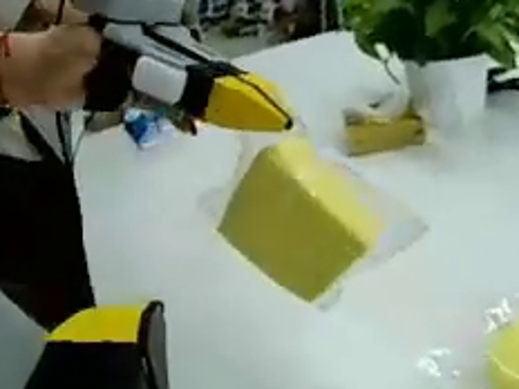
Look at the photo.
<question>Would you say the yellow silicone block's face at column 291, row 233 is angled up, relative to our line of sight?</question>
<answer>no</answer>
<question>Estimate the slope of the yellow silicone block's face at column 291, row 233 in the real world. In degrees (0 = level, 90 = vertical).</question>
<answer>71°</answer>
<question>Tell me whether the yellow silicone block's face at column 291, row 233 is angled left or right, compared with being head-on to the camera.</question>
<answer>left</answer>
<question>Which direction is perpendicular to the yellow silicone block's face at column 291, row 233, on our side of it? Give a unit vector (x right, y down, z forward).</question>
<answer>x=-0.48, y=0.19, z=-0.86</answer>
